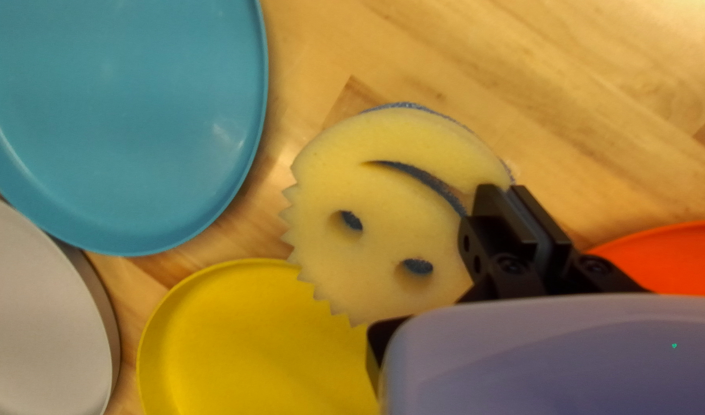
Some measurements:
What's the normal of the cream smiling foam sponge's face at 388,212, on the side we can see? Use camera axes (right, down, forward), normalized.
x=-0.27, y=0.41, z=-0.87
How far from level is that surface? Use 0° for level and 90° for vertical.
10°
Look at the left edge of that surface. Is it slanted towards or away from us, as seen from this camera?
Away
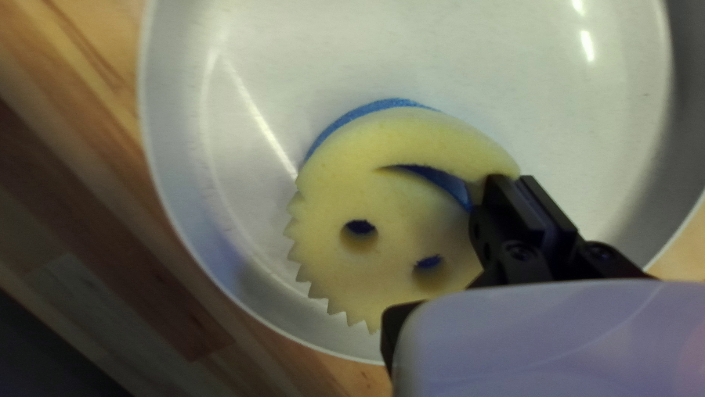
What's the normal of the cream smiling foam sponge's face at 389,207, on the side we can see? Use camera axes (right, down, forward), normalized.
x=-0.05, y=0.44, z=-0.90
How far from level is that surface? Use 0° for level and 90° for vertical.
6°
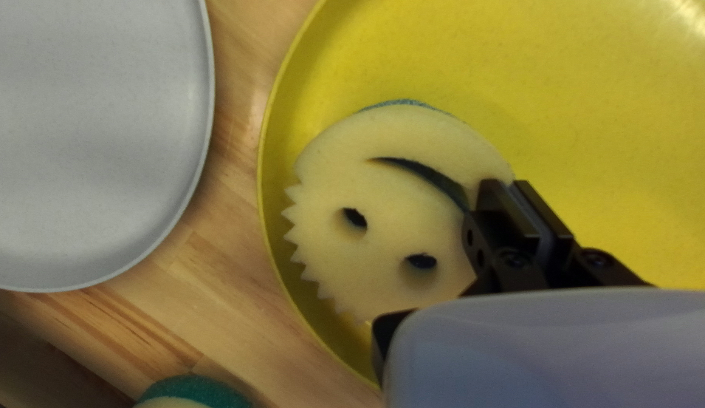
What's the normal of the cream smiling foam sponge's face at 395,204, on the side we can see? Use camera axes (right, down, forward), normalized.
x=-0.17, y=0.42, z=-0.89
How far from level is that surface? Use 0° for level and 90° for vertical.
7°
